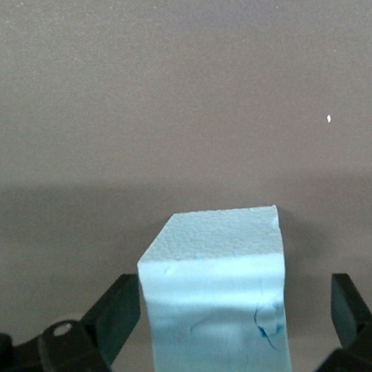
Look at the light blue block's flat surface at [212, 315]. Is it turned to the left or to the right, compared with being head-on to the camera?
Left
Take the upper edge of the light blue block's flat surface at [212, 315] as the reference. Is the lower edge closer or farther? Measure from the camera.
Farther
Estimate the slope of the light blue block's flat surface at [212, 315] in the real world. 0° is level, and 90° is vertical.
4 deg
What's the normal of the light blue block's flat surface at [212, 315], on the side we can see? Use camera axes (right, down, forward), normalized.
x=-0.21, y=0.18, z=-0.96
